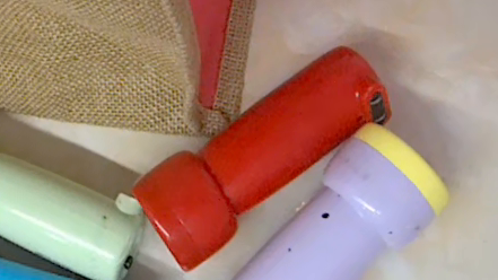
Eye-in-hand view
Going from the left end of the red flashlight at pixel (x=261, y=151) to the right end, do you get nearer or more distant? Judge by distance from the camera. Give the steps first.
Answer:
Ends: right (x=372, y=68); left (x=155, y=231)
Axis, left to right (right, down, forward): [0.80, -0.57, 0.20]
Result: More distant.
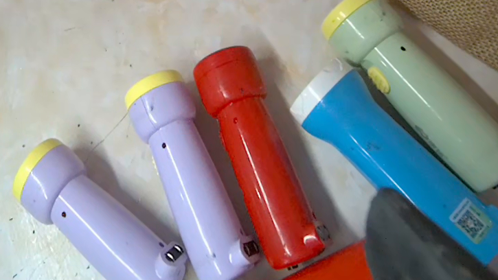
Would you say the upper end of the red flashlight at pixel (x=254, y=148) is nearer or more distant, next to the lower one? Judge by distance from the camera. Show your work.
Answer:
Ends: upper (x=217, y=51); lower (x=298, y=264)
Axis, lower to upper (right, down, forward): [-0.36, -0.92, 0.17]
Result: More distant.
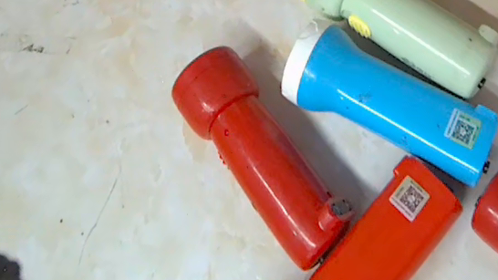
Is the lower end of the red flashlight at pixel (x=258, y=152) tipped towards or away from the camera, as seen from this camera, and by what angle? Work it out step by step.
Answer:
Ends: lower (x=326, y=252); upper (x=194, y=59)
Axis, upper to lower (right, down, forward): [0.58, 0.76, -0.30]
Result: Towards by 17 degrees.
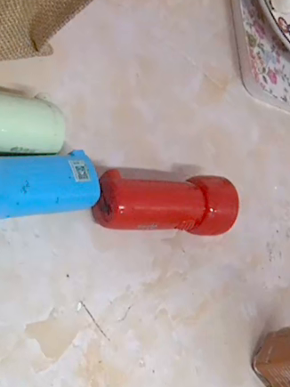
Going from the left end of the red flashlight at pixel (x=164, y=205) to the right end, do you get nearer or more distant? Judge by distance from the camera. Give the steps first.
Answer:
Ends: right (x=238, y=208); left (x=94, y=202)
Axis, left to right (right, down, forward): [0.77, 0.05, 0.63]
Result: More distant.
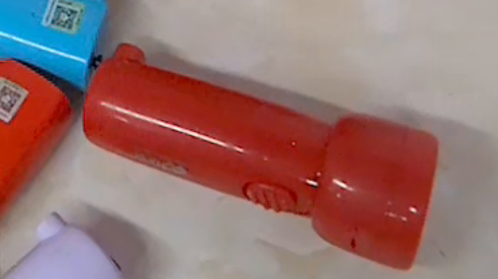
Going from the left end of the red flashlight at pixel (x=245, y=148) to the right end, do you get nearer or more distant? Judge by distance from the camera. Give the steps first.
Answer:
Ends: right (x=428, y=211); left (x=86, y=93)
Axis, left to right (right, down, forward): [0.94, 0.29, -0.17]
Result: Nearer.
